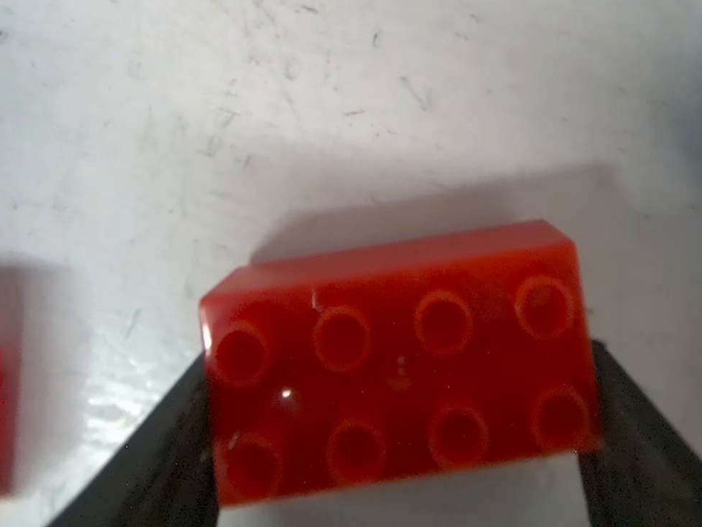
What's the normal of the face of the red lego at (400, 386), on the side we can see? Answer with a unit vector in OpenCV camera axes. (-0.09, 0.24, -0.97)
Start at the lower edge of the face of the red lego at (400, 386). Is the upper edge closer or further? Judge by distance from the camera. closer
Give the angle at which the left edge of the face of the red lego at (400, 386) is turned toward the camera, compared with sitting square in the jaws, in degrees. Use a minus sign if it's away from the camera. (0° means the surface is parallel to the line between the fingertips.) 0
